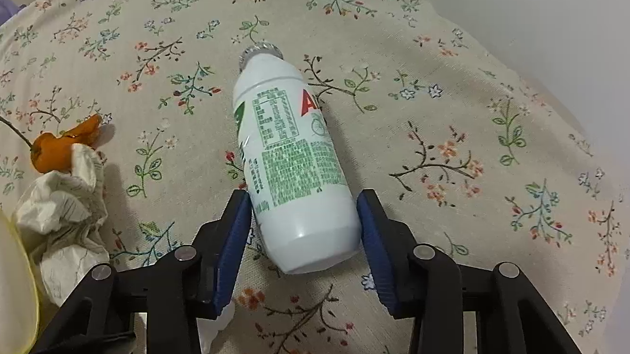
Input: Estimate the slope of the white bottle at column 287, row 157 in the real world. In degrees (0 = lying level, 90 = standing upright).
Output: 1°
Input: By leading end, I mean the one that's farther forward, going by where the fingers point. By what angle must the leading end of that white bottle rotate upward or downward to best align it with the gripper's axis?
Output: Turn it downward by 41°
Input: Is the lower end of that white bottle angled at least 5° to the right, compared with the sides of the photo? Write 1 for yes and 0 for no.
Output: 1
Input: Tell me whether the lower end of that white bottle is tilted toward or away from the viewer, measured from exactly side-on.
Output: Toward the viewer
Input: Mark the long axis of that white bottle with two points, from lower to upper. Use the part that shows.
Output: column 322, row 270 and column 255, row 42
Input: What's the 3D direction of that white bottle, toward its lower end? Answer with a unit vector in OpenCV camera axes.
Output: [0.29, 0.88, -0.38]
